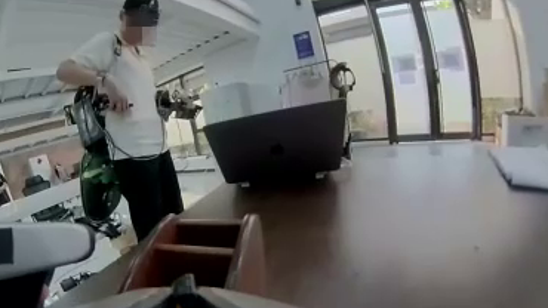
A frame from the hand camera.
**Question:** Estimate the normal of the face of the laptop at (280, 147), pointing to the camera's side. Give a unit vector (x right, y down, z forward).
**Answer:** x=0.07, y=0.73, z=-0.68

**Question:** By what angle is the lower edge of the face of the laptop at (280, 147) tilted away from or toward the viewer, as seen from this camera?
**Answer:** away by 46 deg

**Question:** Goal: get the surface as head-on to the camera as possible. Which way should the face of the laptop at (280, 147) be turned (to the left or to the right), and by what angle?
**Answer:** turn it left by 8 deg

